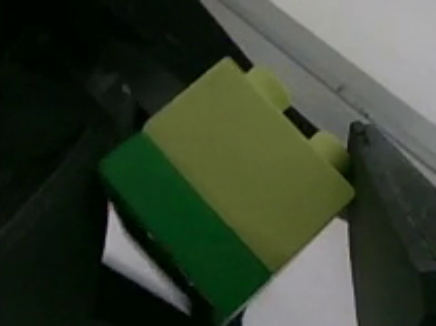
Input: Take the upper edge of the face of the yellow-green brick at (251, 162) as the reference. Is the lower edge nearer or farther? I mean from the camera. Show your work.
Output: Normal (right, down, forward): x=0.00, y=-0.17, z=-0.99
Result: nearer
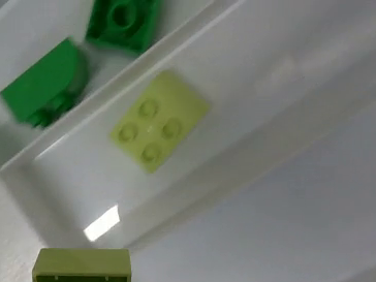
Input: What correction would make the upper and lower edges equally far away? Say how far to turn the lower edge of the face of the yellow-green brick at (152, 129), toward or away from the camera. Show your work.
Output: Normal (right, down, forward): x=0.07, y=0.00, z=-1.00
Result: turn it 2° away from the camera
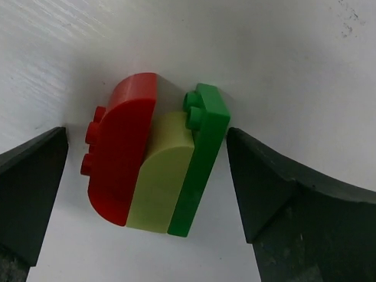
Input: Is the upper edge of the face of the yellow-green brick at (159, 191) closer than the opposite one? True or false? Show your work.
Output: Normal (right, down, forward): x=0.09, y=0.52, z=-0.85
Result: true
